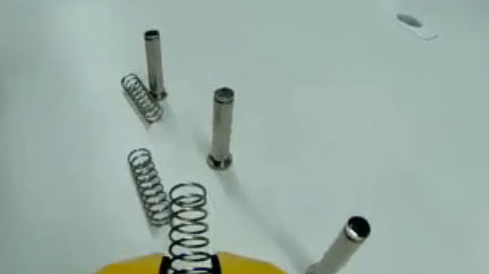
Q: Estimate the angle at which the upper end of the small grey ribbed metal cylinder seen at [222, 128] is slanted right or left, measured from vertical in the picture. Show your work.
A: Ends: upper [224, 87]; lower [219, 168]
Result: 3 degrees right.
